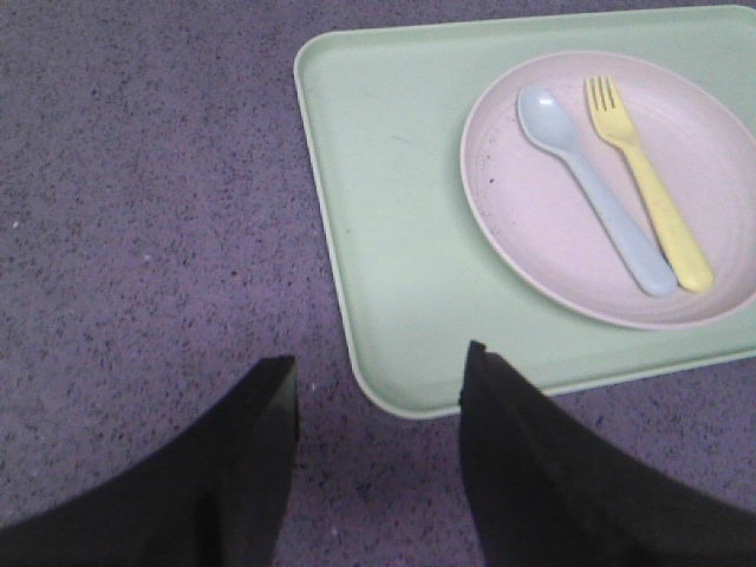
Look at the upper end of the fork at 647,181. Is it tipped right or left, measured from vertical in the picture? Left
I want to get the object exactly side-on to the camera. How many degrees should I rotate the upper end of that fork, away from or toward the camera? Turn it 21 degrees toward the camera
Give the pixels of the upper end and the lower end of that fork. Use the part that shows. 591,77 and 705,289
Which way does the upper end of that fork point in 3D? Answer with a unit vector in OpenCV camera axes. [-0.27, -0.90, 0.35]
